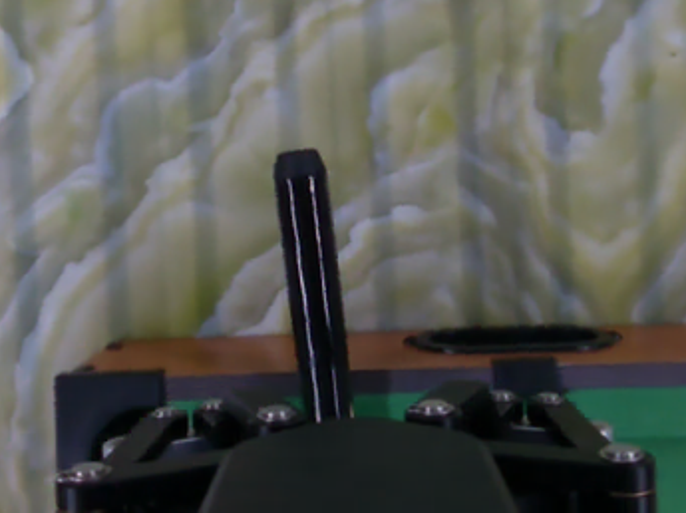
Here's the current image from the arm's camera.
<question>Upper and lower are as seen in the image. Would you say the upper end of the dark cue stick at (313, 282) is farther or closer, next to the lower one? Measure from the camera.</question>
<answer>closer</answer>
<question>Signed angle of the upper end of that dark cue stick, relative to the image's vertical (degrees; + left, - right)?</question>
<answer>7</answer>
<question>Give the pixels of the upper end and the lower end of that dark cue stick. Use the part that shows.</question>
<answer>(297, 150) and (330, 420)</answer>
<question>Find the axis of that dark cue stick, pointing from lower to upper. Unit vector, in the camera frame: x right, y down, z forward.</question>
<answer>(-0.12, -0.98, -0.13)</answer>
